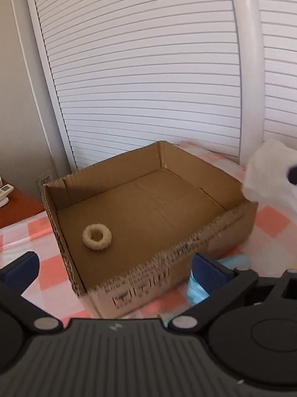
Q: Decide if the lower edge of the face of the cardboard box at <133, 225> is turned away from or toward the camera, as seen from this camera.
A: toward
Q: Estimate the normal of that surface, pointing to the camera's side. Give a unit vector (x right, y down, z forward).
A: (-0.11, -0.81, -0.57)
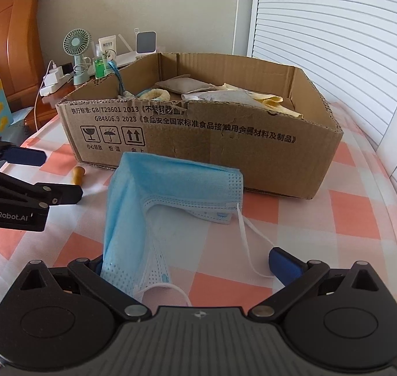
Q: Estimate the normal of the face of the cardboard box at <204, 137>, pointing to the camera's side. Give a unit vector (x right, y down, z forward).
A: (-0.23, 0.70, -0.68)
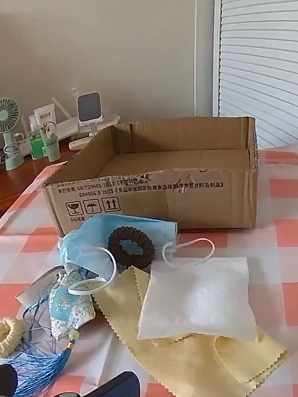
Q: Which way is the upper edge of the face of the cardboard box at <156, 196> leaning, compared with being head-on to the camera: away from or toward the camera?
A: toward
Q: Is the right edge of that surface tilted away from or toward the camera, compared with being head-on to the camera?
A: toward
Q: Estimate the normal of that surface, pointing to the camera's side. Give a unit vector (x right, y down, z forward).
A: (-0.20, 0.49, -0.85)
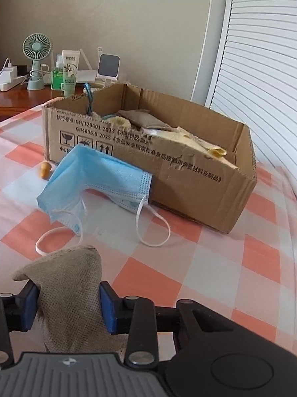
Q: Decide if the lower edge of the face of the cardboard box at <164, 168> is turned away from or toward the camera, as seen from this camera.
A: away
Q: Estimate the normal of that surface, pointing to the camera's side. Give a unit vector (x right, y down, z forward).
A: (-0.32, 0.52, -0.79)
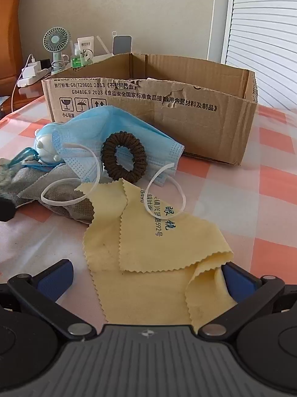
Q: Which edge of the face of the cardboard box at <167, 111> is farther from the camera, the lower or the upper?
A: lower
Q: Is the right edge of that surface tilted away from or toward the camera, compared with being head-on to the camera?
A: toward
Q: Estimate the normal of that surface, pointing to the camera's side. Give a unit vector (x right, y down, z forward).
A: (-0.36, 0.64, -0.68)
